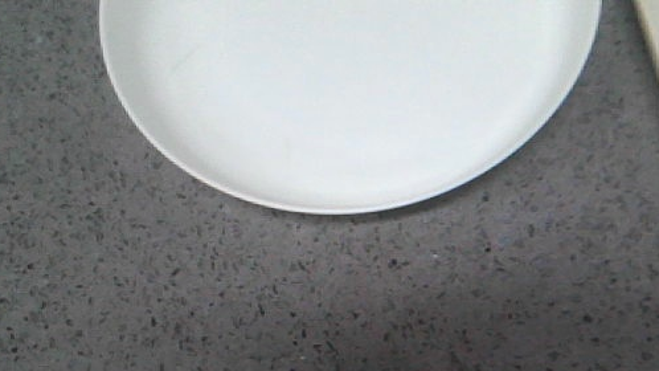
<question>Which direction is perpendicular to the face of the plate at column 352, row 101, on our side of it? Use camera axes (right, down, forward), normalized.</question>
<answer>x=-0.20, y=-0.45, z=-0.87</answer>
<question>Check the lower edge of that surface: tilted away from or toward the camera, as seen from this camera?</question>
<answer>Toward</answer>
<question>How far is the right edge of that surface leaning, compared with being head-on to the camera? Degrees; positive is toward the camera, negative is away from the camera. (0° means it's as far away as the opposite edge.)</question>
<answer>11</answer>
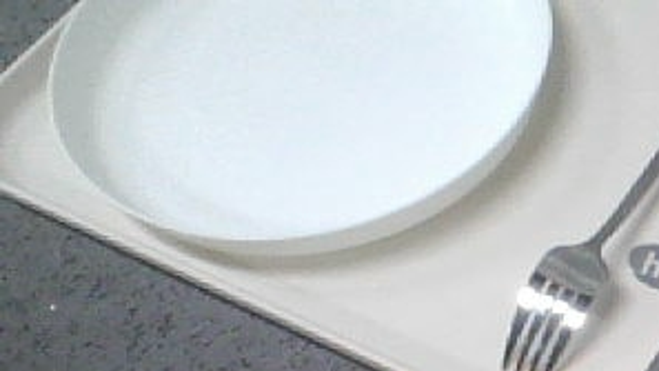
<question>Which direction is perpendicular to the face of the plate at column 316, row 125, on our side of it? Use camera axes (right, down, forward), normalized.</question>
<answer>x=-0.30, y=-0.66, z=-0.69</answer>
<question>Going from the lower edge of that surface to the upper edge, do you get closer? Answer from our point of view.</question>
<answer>No</answer>
